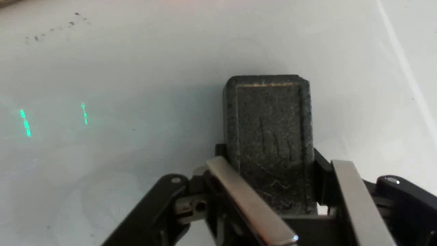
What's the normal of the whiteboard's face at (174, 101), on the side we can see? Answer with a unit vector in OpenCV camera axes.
x=0.02, y=-0.06, z=-1.00
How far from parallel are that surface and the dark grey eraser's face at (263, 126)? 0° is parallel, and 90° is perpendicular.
3 deg
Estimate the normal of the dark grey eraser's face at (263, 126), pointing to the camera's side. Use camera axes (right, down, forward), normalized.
x=0.05, y=-0.10, z=-0.99
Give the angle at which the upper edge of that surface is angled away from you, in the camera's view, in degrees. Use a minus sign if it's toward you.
5
